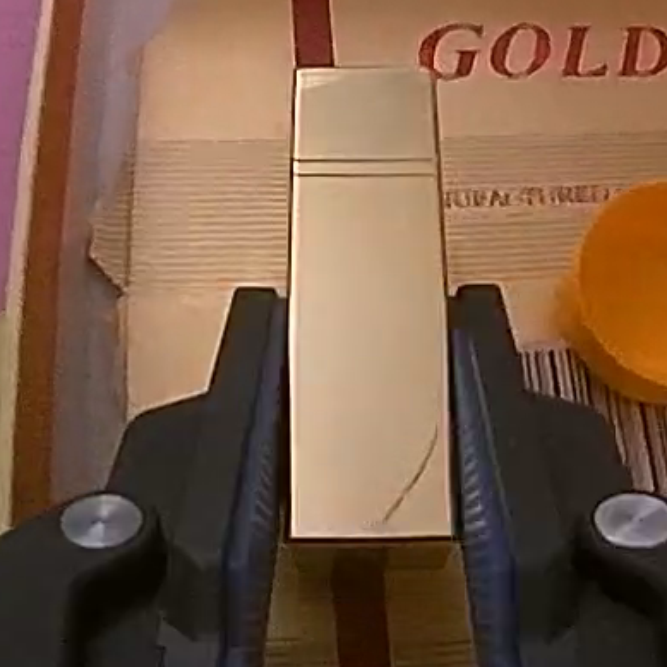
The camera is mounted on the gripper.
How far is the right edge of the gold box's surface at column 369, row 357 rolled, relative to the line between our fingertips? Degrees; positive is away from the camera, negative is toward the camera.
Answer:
3
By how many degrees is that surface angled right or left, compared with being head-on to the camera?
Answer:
4 deg right
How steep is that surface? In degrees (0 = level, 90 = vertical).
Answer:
7 deg
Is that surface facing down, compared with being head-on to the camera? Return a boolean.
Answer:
False
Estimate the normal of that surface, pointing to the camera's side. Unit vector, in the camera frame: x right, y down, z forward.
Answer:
[0.04, -0.30, -0.95]
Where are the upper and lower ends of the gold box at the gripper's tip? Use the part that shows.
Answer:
column 360, row 66 and column 376, row 546
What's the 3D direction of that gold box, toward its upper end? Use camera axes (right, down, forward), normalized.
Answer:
[-0.02, -0.95, 0.30]
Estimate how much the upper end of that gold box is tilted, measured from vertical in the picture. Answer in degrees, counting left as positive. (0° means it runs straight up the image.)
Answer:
2
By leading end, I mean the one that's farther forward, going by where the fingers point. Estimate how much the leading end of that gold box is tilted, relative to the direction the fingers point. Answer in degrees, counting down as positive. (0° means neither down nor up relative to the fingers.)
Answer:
-41
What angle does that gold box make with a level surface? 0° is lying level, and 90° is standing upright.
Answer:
6 deg
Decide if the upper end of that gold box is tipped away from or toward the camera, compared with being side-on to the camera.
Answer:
Away
